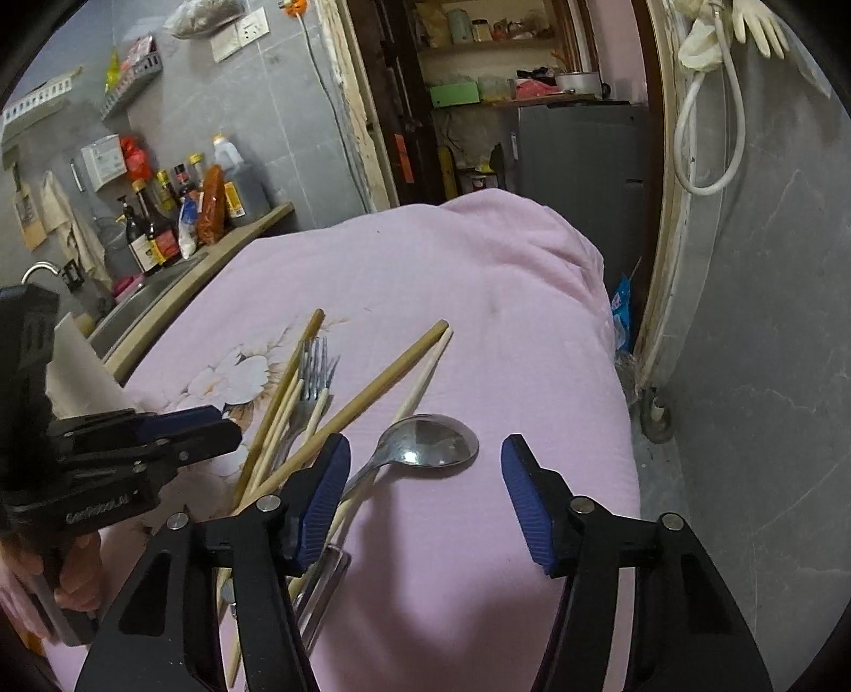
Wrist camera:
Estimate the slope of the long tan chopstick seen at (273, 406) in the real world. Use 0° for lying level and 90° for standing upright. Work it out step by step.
Ends: upper (321, 309); lower (234, 506)
Axis, lower to upper (right, down, forward): [0.11, -0.70, 0.70]
Up: [-0.20, -0.72, -0.66]
Result: 1 deg
